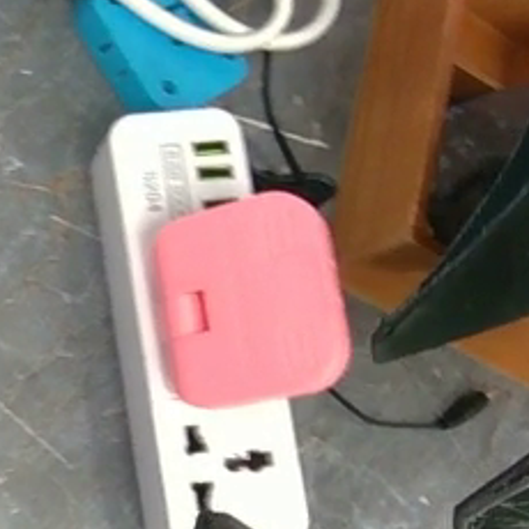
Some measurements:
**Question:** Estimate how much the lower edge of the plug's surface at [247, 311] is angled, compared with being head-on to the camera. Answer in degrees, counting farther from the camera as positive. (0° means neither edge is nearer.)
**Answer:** -8

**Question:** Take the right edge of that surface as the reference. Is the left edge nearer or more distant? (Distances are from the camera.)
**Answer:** More distant.

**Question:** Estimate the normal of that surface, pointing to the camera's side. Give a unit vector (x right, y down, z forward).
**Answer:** (-0.22, -0.17, -0.96)

